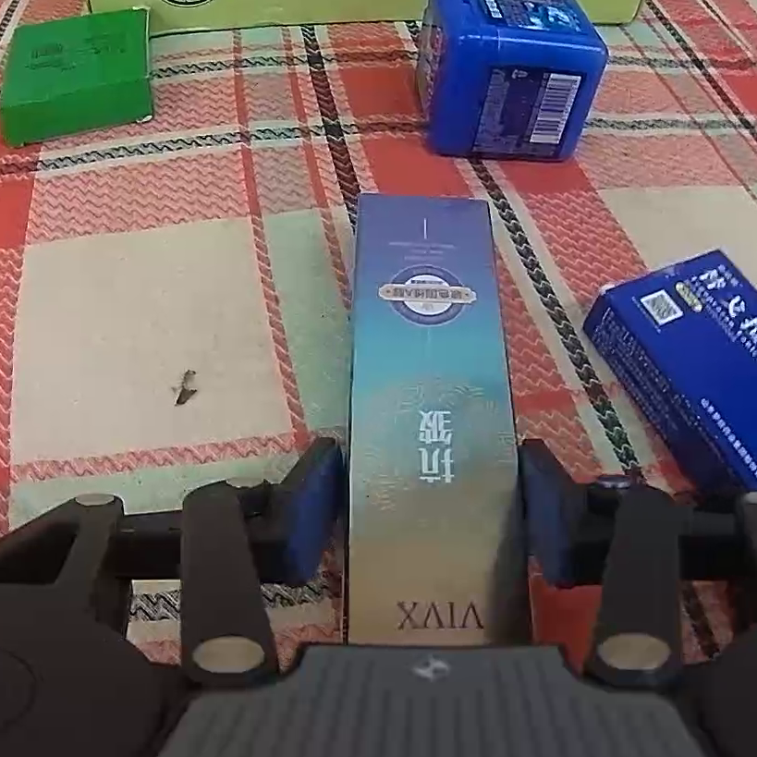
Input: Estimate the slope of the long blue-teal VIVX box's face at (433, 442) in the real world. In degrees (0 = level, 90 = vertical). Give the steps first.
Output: Normal (right, down, forward): [0.04, -0.52, -0.85]
Up: [0.08, -0.52, -0.85]
Result: 2°.
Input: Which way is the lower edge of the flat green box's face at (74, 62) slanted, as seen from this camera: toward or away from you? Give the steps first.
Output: Normal (right, down, forward): [0.09, -0.50, -0.86]
Result: Toward.
